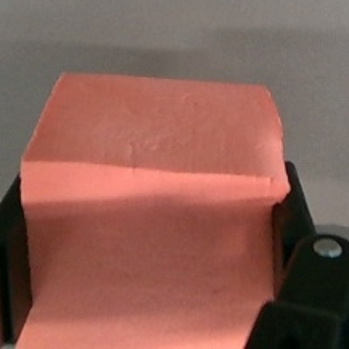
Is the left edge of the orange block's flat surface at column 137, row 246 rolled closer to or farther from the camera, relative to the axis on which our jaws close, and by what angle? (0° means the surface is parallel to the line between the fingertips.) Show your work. Normal (right, down, forward): [-0.01, 0.47, -0.88]
Line between the fingertips: [1.00, -0.01, -0.03]
Result: Closer to the camera by 1 deg
